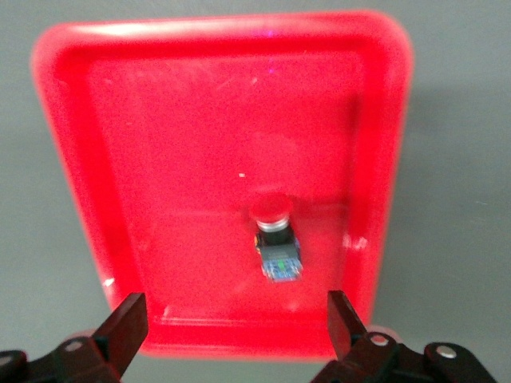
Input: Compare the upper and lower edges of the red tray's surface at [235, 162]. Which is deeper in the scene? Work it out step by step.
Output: Normal (right, down, forward): x=-0.06, y=0.43, z=-0.90
Result: The lower edge
